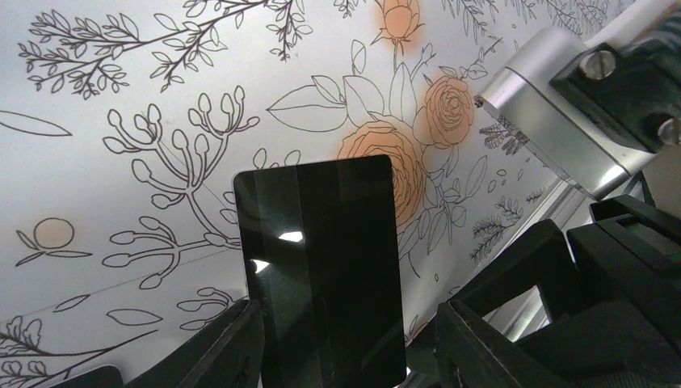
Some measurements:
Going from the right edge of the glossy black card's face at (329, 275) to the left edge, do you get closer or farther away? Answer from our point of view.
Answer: Closer
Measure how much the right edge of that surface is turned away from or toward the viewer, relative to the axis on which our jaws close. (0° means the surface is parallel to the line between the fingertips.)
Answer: Away from the viewer by 33 deg
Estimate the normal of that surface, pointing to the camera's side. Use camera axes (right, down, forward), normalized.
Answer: [0.52, 0.07, -0.85]
